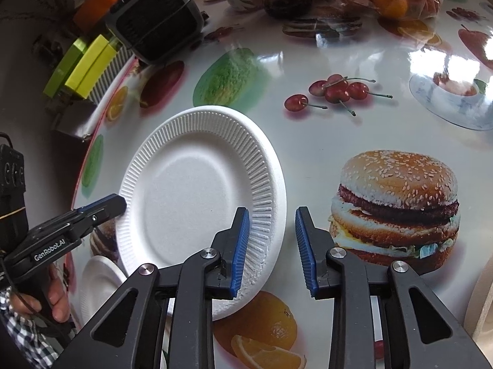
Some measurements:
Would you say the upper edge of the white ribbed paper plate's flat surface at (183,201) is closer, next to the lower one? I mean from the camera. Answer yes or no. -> no
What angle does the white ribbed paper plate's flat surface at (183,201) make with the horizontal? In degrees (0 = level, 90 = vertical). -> 1°
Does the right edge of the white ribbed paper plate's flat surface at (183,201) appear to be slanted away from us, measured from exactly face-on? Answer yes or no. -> no
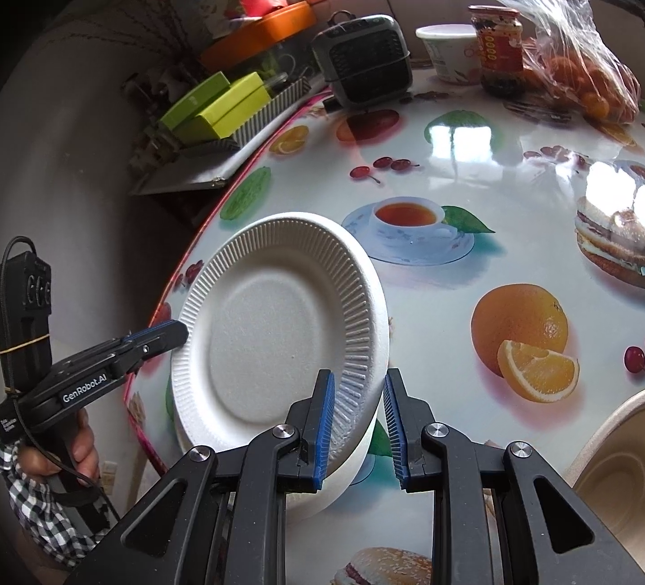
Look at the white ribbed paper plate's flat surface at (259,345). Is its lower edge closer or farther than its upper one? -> closer
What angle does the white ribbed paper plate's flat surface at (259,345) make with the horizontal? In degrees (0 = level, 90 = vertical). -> 8°
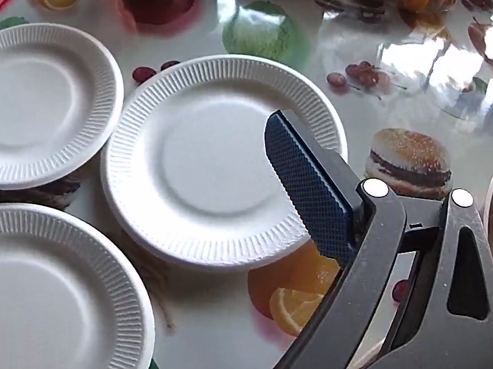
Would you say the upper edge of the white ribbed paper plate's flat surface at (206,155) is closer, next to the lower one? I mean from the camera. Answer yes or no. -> no
